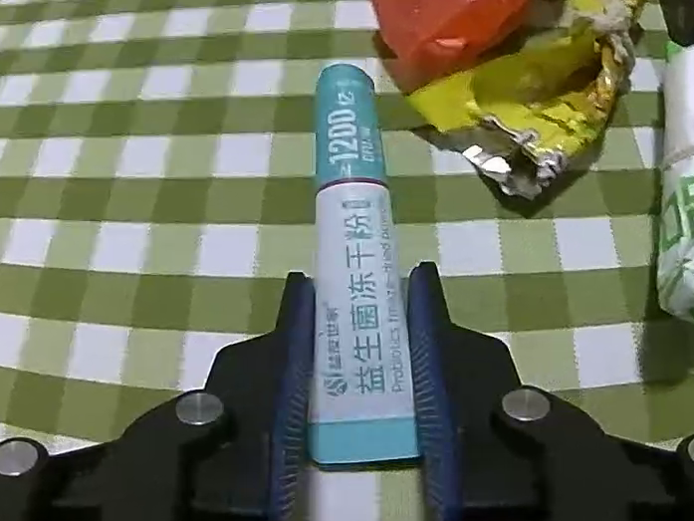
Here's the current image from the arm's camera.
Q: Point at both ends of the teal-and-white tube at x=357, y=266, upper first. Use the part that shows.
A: x=346, y=63 and x=368, y=467
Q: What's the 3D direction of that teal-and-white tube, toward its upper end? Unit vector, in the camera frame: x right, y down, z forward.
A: [-0.04, -0.94, 0.34]
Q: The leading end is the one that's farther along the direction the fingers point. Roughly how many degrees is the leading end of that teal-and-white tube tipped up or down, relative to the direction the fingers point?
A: 43 degrees up
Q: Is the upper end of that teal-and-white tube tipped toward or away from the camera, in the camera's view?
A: away from the camera
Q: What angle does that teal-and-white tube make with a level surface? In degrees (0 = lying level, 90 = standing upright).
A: 8 degrees
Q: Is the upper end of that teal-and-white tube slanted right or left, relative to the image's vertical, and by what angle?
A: 3 degrees left
